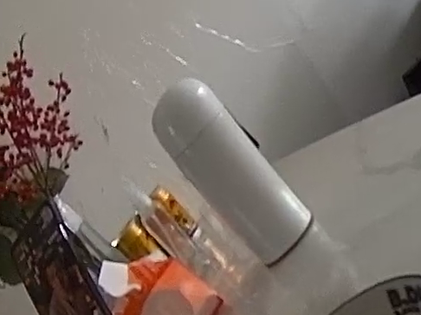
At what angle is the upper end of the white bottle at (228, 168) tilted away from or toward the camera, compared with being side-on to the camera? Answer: 7 degrees toward
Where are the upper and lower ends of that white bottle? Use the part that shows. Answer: (164, 92) and (296, 242)
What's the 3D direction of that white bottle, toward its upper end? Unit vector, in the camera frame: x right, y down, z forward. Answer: (-0.70, -0.71, -0.09)
